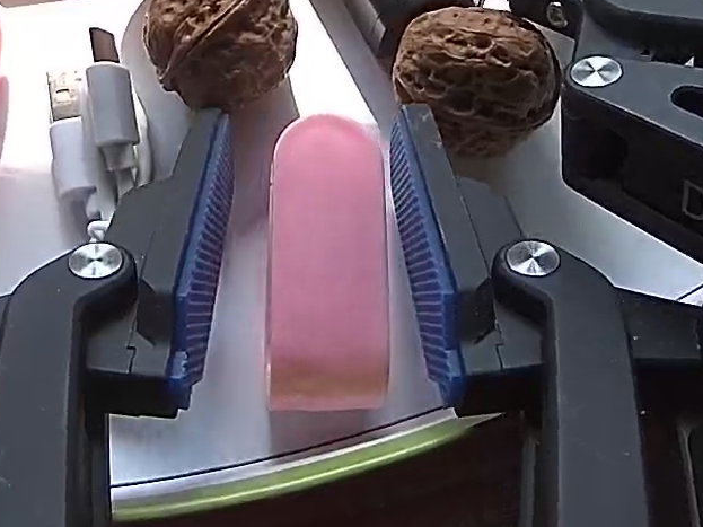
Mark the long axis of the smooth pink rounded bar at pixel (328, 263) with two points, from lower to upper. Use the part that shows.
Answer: (331, 410) and (324, 115)
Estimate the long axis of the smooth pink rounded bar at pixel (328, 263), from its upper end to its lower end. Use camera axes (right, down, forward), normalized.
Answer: (0.03, 0.99, -0.11)
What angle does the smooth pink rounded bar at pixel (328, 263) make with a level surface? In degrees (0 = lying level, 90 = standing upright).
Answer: 7°
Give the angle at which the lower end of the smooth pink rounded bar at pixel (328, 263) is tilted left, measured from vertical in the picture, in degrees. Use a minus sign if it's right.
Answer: -1
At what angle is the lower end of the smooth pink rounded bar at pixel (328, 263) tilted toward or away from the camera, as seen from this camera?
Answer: 7° toward
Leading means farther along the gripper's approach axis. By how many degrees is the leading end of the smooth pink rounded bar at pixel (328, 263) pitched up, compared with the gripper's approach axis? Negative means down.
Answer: 43
